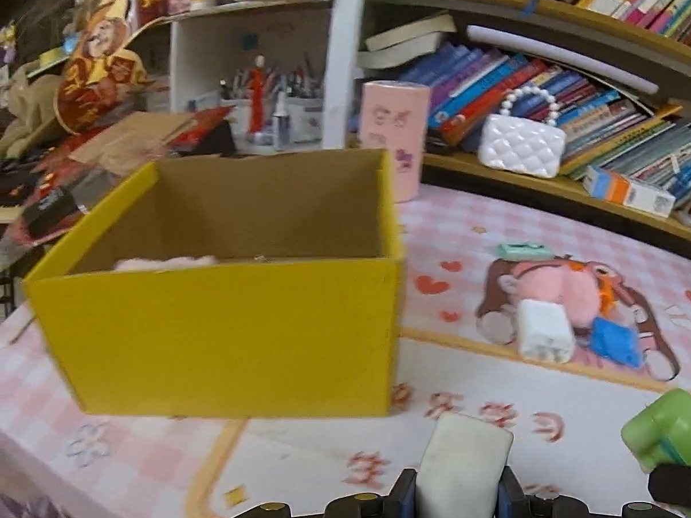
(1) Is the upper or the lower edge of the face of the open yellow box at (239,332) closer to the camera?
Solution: The upper edge.
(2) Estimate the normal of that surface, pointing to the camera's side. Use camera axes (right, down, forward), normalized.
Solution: [-0.03, 0.51, -0.86]
